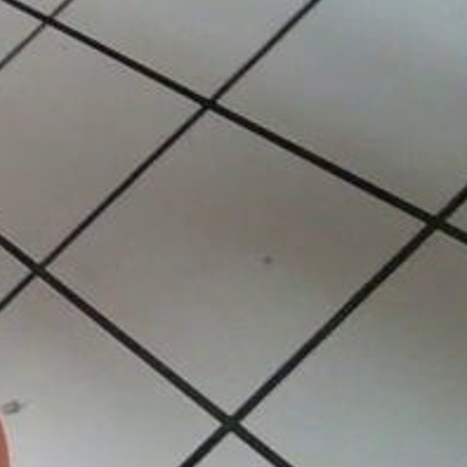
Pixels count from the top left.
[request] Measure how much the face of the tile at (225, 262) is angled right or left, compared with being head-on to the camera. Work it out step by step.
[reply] Normal (right, down, forward): (-0.14, -0.51, -0.85)
Result: Left by 9°
